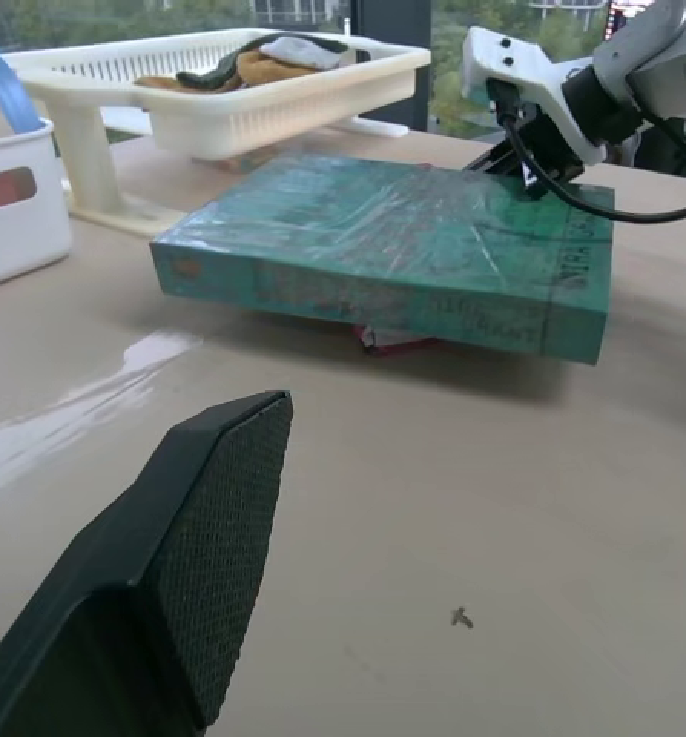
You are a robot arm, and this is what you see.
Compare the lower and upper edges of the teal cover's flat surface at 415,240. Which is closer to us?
lower
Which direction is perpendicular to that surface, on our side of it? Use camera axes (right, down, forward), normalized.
(-0.06, -0.80, -0.60)
